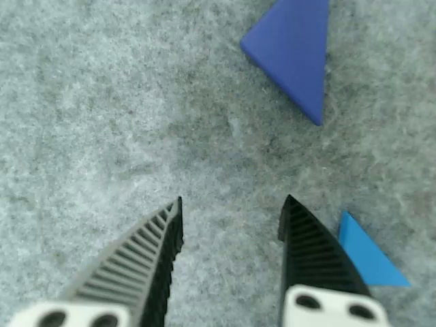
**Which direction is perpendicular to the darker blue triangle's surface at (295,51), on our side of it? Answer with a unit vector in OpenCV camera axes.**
x=-0.02, y=0.22, z=-0.97

